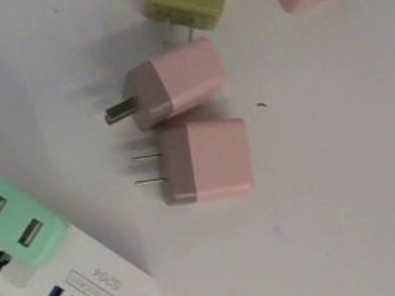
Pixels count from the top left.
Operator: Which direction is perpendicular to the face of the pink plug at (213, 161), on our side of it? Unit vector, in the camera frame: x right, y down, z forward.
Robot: (0.24, -0.15, -0.96)
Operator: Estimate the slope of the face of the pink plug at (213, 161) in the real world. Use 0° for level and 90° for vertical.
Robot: 4 degrees.
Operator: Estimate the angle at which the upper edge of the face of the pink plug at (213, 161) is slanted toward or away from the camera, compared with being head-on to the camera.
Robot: Away by 8 degrees.
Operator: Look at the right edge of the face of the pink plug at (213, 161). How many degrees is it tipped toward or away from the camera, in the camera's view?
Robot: Away by 15 degrees.
